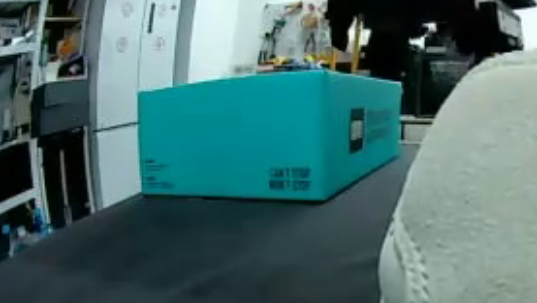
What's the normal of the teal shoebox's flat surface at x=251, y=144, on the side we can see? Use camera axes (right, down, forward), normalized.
x=-0.50, y=0.15, z=-0.85

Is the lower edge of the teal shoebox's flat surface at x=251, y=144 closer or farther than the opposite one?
farther

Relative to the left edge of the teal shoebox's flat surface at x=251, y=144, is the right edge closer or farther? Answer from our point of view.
closer

